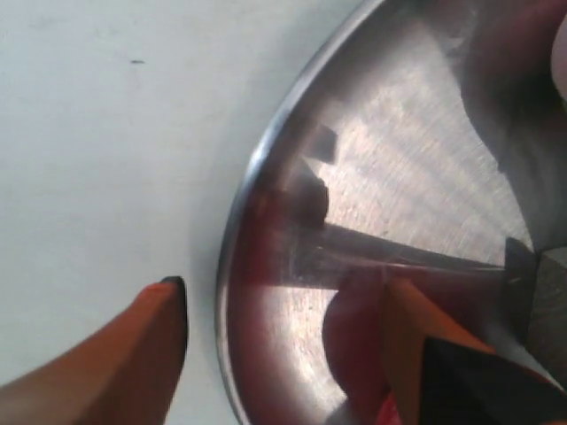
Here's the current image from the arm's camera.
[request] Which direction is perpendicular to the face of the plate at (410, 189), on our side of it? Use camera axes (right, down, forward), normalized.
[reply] [0.21, 0.36, -0.91]
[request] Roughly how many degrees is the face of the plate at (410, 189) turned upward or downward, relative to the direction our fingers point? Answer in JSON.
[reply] {"direction": "up", "degrees": 1}
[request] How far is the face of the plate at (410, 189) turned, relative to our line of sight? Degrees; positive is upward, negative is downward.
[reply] -21
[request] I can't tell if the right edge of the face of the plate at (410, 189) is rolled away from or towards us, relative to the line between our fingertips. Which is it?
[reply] away
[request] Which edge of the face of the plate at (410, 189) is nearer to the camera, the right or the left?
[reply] the left edge
